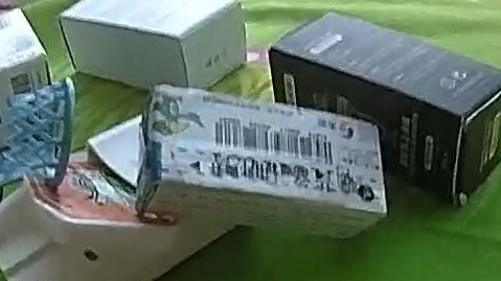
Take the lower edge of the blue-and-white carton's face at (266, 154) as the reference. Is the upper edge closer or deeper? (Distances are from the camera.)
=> deeper
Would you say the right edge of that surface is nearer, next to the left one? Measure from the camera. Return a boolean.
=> false
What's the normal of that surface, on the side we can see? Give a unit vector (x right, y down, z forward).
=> (0.36, -0.48, -0.80)
